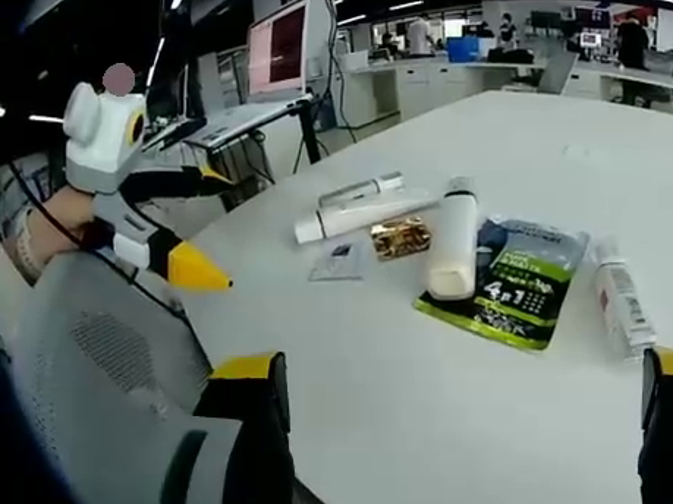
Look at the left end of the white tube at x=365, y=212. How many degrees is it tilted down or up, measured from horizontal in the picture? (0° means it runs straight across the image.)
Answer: down by 16°
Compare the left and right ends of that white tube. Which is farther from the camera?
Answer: the right end
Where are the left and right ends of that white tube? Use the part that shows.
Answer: x=294, y=232 and x=436, y=192
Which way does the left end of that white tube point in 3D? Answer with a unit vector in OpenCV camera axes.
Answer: [-0.95, 0.30, -0.08]
